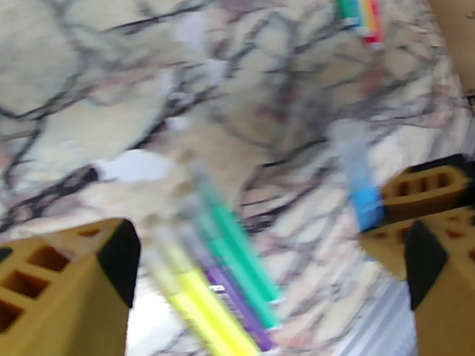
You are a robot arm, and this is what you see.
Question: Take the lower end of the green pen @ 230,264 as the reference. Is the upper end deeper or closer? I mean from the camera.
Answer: closer

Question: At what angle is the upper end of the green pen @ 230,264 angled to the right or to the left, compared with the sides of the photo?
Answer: 33° to the left

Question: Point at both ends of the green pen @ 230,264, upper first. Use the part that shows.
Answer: 188,195 and 276,328

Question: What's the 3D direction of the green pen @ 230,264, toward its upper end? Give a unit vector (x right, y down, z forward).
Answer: [-0.46, -0.86, -0.21]

